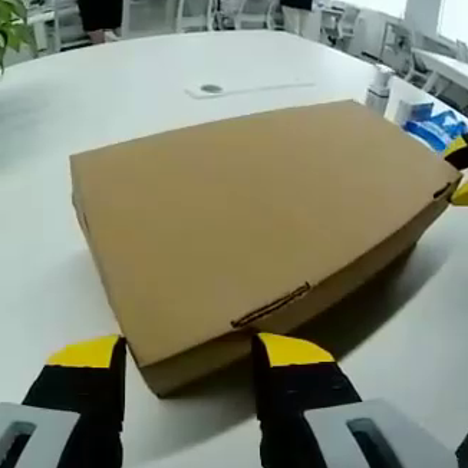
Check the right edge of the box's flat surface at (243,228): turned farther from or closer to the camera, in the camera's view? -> farther
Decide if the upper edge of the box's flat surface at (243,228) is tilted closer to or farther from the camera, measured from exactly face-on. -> farther
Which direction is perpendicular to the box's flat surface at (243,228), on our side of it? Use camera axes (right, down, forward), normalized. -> (0.10, -0.66, -0.74)
